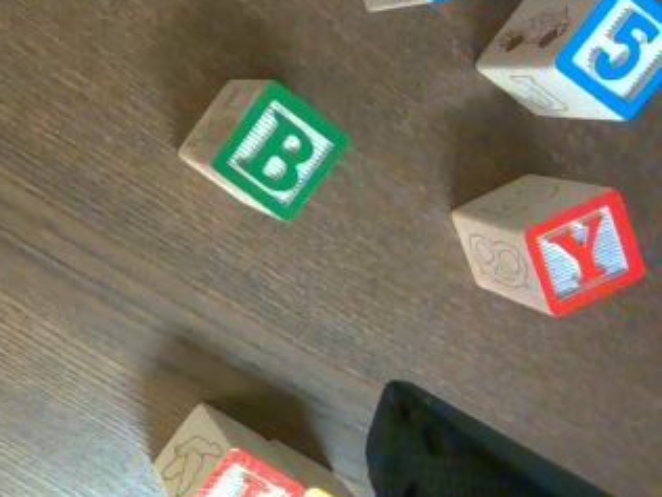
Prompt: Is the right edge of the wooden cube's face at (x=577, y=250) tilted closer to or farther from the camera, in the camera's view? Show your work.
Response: Normal (right, down, forward): [0.44, 0.23, -0.87]
Result: Farther from the camera

